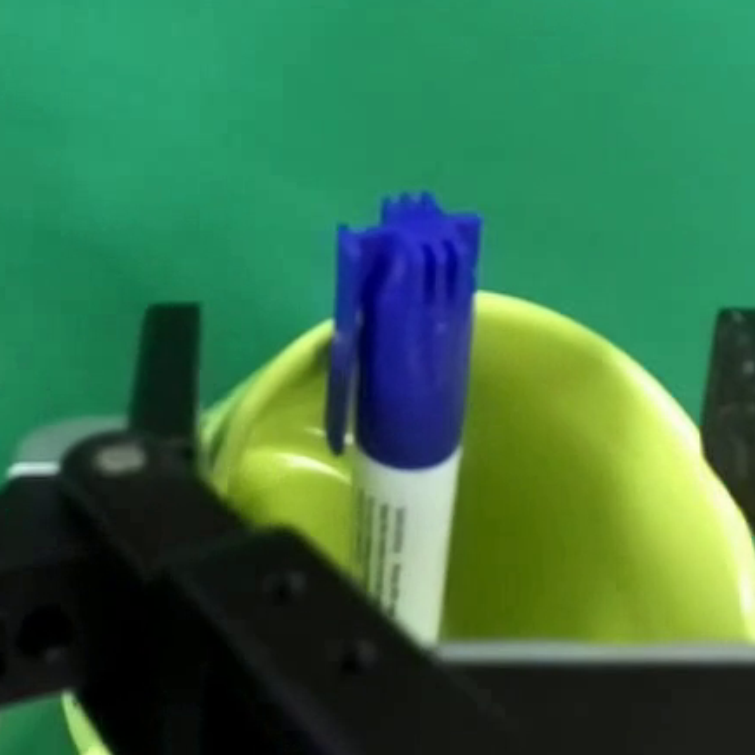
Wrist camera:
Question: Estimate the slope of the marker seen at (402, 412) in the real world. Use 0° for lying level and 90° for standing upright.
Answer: 47 degrees.

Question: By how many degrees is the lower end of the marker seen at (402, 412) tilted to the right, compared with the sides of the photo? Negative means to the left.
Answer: 0

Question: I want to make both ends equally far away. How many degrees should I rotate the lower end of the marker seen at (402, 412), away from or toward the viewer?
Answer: Turn it 41 degrees toward the viewer.

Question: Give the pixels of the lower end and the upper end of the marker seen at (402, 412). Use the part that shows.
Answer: (402, 641) and (402, 194)

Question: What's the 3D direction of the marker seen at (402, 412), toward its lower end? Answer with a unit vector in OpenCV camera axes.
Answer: [0.00, 0.79, 0.61]

